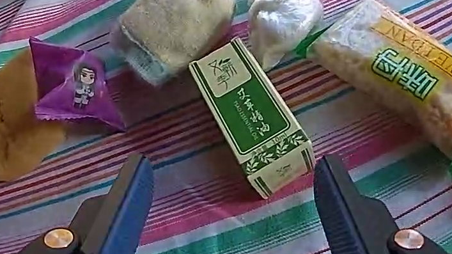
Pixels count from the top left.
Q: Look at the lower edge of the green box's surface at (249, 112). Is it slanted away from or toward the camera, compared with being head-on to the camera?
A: toward
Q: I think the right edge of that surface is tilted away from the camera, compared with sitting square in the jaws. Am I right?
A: no
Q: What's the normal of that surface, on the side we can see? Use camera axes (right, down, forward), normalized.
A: [-0.27, -0.39, -0.88]
